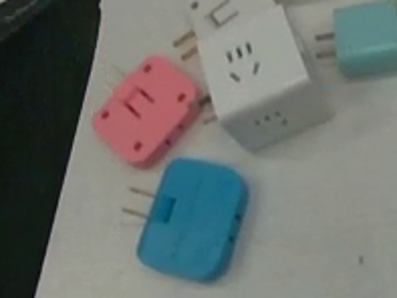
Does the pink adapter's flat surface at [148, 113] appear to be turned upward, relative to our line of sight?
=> Yes
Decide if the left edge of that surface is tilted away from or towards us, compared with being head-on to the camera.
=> Away from us
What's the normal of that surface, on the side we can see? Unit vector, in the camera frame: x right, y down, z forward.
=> x=-0.38, y=-0.32, z=-0.87
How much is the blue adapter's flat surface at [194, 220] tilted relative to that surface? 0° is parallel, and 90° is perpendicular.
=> 1°
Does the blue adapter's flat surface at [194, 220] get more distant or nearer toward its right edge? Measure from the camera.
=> Nearer
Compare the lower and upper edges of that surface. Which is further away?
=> The upper edge
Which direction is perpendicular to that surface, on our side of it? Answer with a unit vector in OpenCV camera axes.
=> x=-0.39, y=-0.33, z=-0.86
